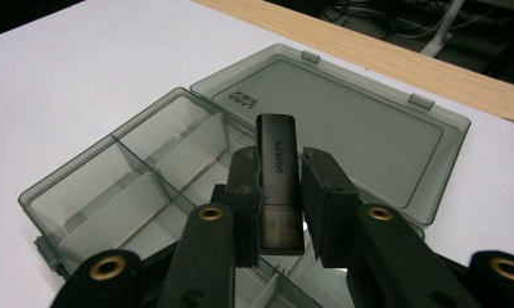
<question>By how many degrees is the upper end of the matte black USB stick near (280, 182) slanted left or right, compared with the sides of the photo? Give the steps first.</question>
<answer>Ends: upper (274, 113); lower (286, 254)
Result: 5 deg left</answer>
